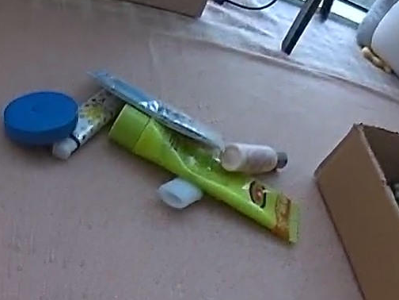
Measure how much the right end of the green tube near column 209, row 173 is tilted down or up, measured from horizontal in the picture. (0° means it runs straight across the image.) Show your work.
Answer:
Ends: right column 302, row 229; left column 115, row 119
Result: 31 degrees down
